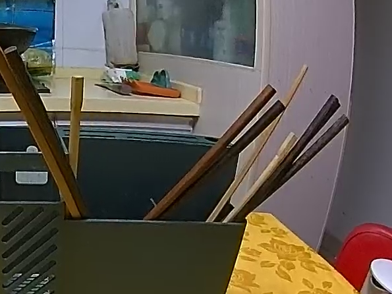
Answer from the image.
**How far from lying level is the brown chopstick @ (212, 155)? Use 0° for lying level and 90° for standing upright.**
55°.

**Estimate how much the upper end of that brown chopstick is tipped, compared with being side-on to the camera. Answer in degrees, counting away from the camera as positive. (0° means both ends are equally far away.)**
-6

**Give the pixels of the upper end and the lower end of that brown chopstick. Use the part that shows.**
(272, 87) and (148, 222)

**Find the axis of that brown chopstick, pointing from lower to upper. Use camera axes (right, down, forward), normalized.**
x=0.68, y=-0.72, z=-0.12

